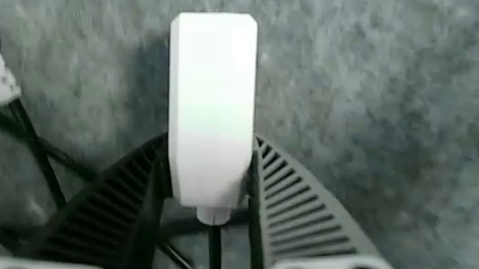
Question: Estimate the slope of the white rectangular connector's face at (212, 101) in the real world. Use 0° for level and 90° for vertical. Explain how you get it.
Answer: Normal (right, down, forward): (0.02, 0.39, -0.92)
Up: (-0.07, 0.38, -0.92)
Result: 6°.

